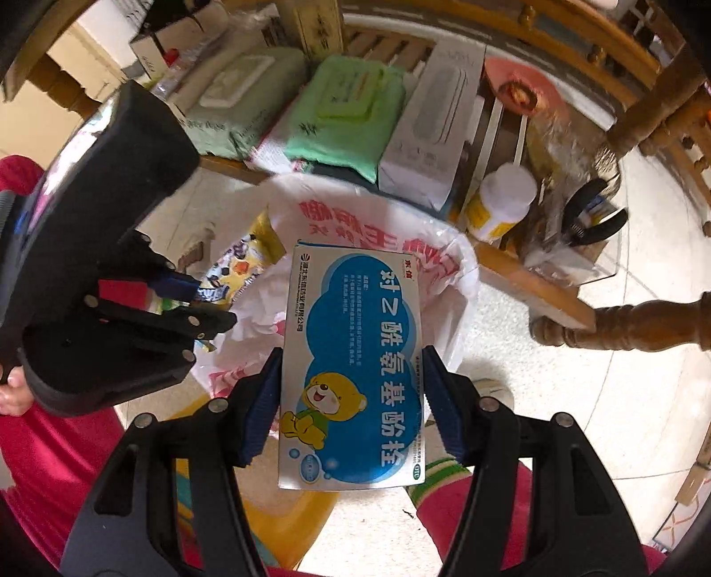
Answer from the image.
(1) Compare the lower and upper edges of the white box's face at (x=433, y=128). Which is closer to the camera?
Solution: Lower.
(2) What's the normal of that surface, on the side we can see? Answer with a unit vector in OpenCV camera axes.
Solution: (-0.07, -0.12, -0.99)
